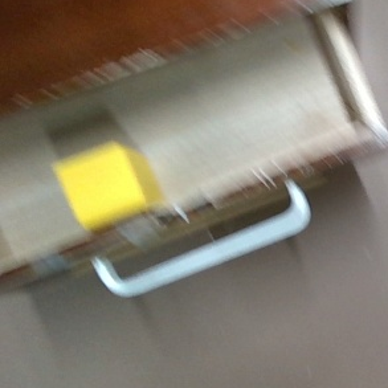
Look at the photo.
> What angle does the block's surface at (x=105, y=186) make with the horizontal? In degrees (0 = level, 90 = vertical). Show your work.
Normal (right, down, forward): [-0.26, -0.21, -0.94]
Up: [-0.29, -0.12, -0.95]
Result: 5°.
